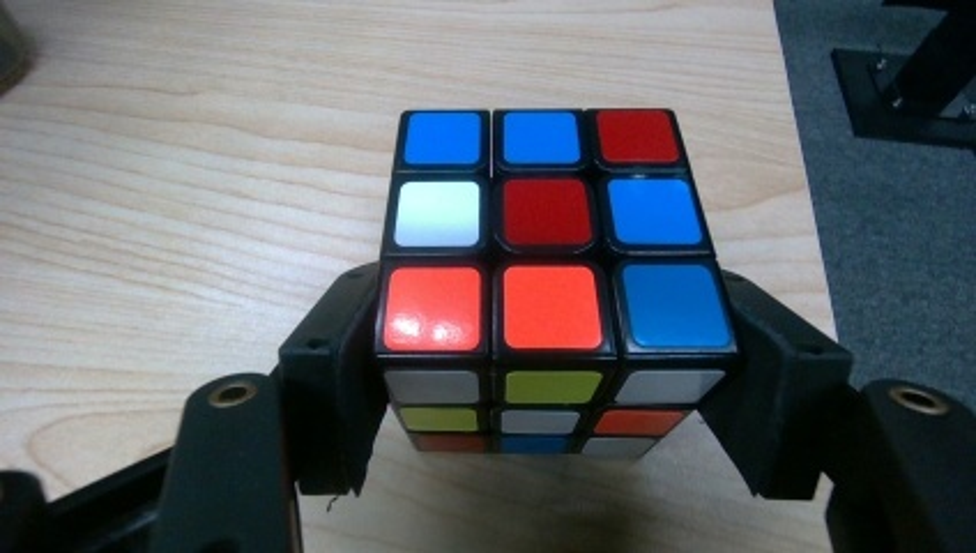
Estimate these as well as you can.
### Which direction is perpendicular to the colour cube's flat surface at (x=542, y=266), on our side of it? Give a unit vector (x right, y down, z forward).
(0.00, -0.51, -0.86)

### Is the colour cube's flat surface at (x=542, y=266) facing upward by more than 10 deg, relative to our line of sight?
yes

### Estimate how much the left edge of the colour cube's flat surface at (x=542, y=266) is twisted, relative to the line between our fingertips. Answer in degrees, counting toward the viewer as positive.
-1

